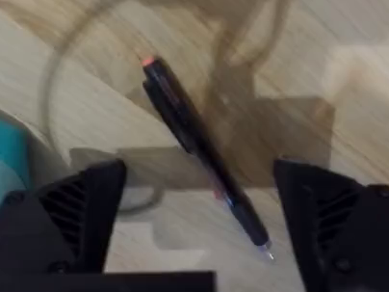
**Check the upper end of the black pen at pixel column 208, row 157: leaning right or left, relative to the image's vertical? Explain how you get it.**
Ends: upper column 143, row 61; lower column 274, row 257
Result: left

